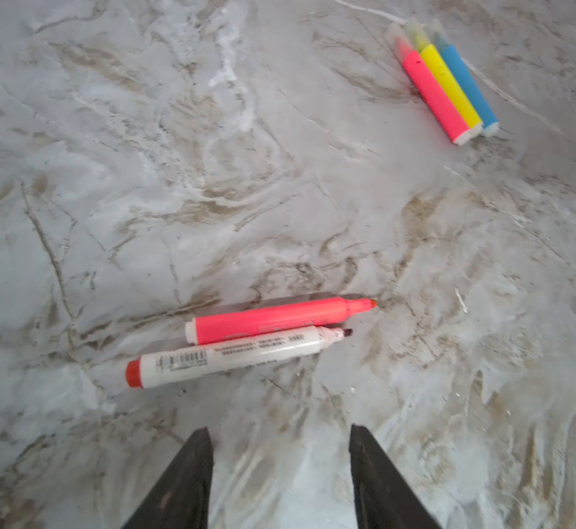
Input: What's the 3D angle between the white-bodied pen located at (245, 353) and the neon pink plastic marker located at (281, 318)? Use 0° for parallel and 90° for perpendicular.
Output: 1°.
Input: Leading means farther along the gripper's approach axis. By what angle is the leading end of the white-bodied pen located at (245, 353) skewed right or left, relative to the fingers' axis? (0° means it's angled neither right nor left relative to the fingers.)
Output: 74° right.
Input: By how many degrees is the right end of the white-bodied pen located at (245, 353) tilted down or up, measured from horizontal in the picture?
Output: 11° up.
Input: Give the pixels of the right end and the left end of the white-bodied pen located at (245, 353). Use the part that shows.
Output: (351, 332) and (125, 376)
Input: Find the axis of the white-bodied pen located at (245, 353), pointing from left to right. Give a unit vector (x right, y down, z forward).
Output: x=0.95, y=-0.11, z=0.29
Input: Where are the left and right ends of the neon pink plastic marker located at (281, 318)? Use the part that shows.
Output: (185, 332) and (376, 303)
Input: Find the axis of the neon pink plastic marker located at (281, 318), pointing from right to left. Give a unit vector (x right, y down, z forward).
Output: x=-0.96, y=0.09, z=-0.27
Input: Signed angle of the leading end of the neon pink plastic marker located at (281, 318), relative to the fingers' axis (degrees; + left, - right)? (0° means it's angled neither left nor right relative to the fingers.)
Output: -75
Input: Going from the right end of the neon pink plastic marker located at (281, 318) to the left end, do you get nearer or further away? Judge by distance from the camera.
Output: Nearer.
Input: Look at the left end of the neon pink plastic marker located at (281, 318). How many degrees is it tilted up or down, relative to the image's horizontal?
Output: 9° down.
